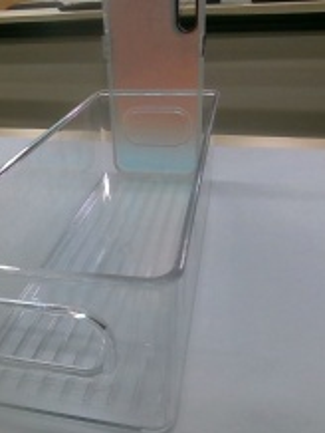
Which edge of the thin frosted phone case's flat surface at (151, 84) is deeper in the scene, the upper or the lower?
lower
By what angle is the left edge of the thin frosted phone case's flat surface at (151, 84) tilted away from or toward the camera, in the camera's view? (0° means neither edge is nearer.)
8° away
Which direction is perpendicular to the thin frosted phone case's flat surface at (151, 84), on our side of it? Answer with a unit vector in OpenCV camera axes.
[-0.12, 0.50, -0.86]
